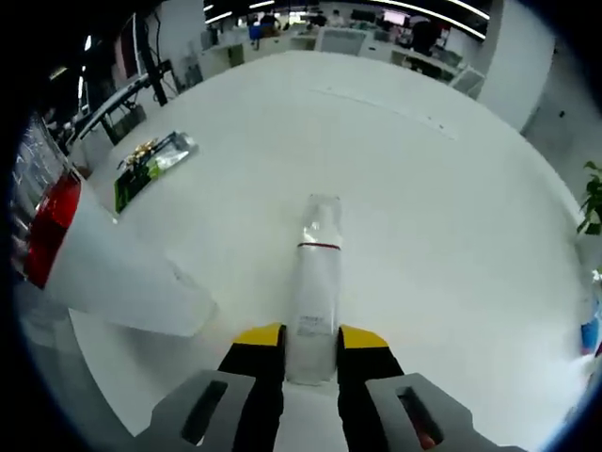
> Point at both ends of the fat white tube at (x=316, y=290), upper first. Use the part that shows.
(x=323, y=195) and (x=307, y=384)
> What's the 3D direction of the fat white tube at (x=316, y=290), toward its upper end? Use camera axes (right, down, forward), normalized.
(0.12, -0.85, 0.52)
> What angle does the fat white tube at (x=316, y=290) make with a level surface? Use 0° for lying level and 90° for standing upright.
0 deg
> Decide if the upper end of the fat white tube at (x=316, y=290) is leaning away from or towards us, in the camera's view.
away
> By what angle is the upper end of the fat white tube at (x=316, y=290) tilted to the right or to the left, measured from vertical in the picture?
5 deg right
